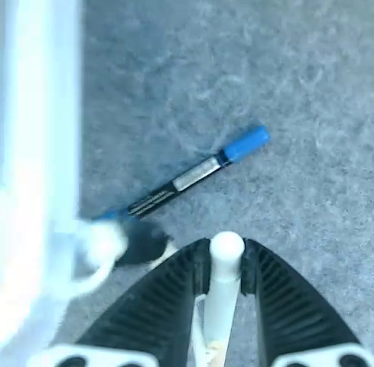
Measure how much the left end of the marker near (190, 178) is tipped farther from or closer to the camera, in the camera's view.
21 deg farther from the camera
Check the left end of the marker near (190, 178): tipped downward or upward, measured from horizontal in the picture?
Downward
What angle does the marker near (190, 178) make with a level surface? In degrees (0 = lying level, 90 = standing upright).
0 deg
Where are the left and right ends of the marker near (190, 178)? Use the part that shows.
(105, 228) and (268, 132)
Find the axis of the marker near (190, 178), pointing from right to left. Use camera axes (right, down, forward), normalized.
(-0.80, 0.48, 0.35)
